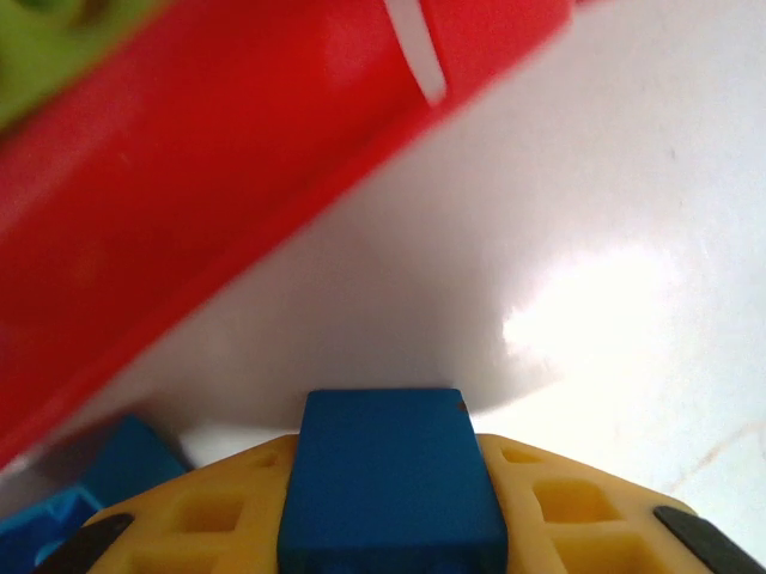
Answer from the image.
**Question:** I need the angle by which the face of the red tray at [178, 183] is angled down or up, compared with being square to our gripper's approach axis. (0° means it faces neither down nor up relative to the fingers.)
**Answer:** 2° down

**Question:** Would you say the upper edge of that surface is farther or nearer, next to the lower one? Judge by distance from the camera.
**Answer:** nearer

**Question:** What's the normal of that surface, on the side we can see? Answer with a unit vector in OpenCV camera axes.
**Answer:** x=0.18, y=0.46, z=-0.87

